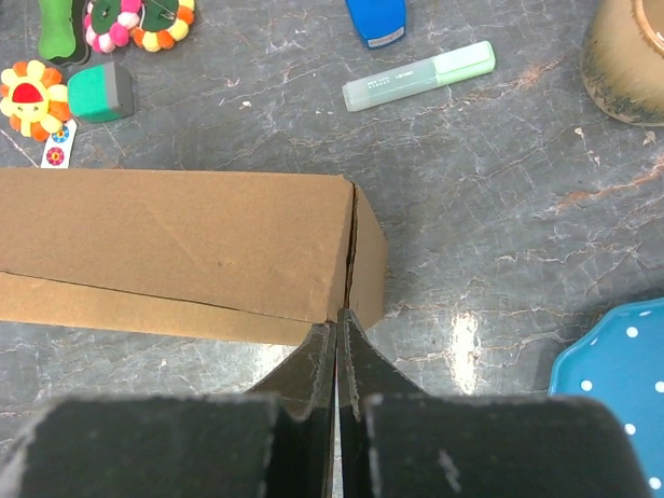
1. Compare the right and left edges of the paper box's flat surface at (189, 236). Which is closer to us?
Right
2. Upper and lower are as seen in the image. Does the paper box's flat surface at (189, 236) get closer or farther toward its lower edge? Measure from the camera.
Closer
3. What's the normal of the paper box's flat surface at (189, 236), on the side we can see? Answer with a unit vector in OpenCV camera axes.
(-0.15, -0.44, -0.89)
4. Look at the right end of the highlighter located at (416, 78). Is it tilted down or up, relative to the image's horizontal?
Up
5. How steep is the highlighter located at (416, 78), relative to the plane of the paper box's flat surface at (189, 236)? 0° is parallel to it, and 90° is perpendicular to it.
9°
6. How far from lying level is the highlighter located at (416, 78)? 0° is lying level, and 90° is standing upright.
2°
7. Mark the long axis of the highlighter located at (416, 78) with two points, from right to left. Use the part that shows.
(494, 53) and (345, 100)
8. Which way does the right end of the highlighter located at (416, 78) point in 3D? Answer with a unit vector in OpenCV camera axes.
(0.95, -0.24, -0.21)
